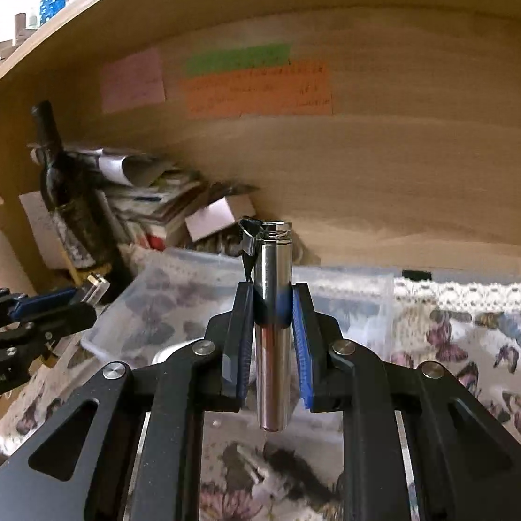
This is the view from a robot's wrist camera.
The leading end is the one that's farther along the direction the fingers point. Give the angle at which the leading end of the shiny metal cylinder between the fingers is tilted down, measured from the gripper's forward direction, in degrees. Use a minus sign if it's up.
-69
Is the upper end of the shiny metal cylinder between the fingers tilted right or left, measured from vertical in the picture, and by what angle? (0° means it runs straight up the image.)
0 degrees
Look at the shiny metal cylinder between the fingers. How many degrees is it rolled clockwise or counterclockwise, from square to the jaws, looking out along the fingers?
0 degrees
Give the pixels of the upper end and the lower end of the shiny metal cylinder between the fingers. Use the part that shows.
<272, 220> and <273, 432>
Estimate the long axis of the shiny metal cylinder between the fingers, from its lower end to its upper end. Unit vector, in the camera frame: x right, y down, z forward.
x=0.00, y=-1.00, z=-0.03
